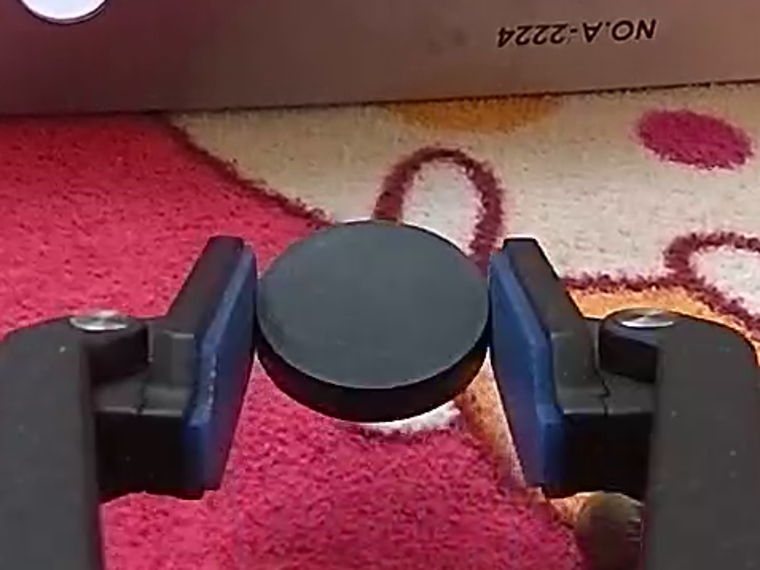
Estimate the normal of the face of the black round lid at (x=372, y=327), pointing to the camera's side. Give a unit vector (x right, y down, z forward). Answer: (-0.05, -0.67, -0.74)
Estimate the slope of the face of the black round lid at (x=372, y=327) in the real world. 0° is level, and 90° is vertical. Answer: 7°
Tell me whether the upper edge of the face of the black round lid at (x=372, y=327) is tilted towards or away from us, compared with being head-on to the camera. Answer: away
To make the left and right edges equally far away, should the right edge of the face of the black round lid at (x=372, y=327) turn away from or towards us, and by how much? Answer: turn it away from us by 4°
